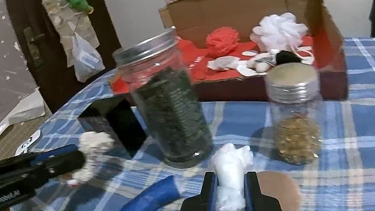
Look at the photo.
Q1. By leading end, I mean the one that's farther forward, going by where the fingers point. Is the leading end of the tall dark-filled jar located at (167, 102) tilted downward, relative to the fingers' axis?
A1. Yes

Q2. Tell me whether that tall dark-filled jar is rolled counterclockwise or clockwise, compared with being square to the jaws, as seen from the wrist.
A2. CCW

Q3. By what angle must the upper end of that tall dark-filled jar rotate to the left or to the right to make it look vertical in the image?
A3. Turn it 26 deg right

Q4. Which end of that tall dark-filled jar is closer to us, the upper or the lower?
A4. Upper

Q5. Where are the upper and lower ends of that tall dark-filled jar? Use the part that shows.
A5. (139, 41) and (198, 163)

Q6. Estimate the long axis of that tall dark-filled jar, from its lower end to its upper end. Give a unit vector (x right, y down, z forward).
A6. [-0.37, -0.82, -0.43]

